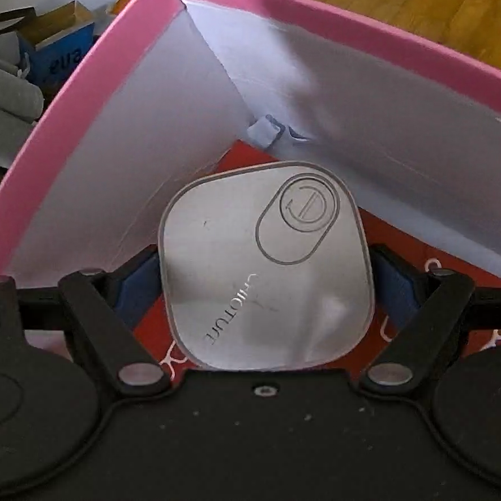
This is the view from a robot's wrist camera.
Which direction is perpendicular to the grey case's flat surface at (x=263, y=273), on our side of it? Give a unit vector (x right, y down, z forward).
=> [-0.19, -0.20, -0.96]
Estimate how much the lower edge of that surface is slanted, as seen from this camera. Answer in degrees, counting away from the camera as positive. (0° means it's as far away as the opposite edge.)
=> -9
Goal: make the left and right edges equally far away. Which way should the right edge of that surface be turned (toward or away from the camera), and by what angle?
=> turn it 9° away from the camera
